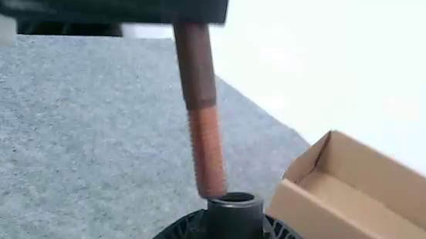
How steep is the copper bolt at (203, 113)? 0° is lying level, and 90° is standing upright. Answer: 70 deg.
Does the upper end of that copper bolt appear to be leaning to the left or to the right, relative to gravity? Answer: Left.
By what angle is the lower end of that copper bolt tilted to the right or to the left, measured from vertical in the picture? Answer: 7 deg right.
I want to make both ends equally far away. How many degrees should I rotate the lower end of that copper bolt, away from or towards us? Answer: Turn it 25 deg towards us.
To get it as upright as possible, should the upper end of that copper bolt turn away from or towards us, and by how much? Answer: Turn it 2 deg towards us.
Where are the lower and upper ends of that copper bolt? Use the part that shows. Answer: (213, 197) and (191, 22)
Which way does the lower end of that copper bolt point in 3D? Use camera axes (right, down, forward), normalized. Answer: [0.09, 0.90, 0.42]
